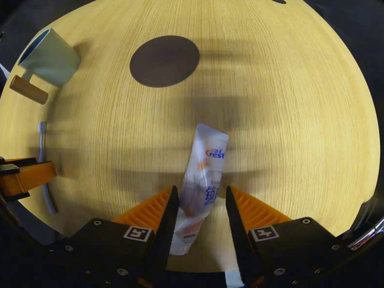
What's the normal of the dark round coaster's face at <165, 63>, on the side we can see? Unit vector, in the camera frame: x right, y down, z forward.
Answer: (-0.05, -0.05, -1.00)
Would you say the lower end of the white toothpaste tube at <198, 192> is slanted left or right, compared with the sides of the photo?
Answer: left
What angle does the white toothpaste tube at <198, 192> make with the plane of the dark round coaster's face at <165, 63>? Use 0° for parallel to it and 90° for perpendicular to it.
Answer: 1 deg
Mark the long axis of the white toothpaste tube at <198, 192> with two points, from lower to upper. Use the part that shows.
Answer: <177, 255> and <216, 126>
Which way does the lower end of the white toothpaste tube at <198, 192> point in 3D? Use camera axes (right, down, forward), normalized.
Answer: (-0.24, 0.97, -0.02)
